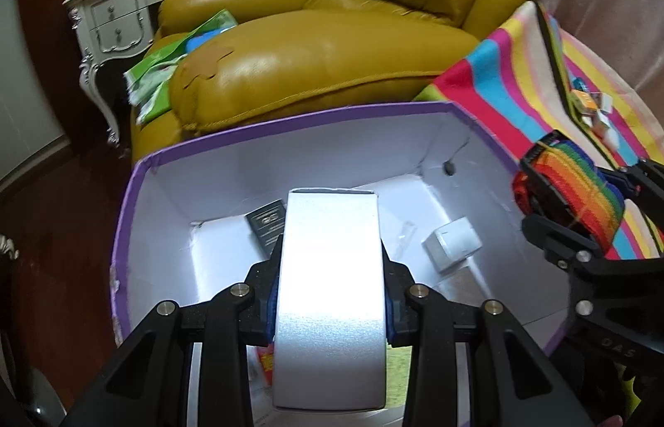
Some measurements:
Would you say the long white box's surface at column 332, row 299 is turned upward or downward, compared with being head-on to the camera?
Up.
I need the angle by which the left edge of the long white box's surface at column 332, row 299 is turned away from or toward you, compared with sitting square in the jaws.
1° away.
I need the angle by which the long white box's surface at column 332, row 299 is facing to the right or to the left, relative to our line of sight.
1° right.
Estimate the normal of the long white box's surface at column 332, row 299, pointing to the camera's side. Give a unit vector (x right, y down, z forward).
x=0.02, y=-0.51, z=-0.86
